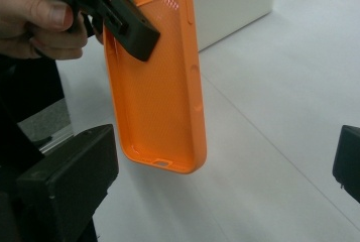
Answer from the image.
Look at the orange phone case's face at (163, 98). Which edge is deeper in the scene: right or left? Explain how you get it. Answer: Normal (right, down, forward): [-0.60, 0.25, -0.76]
Result: The left edge
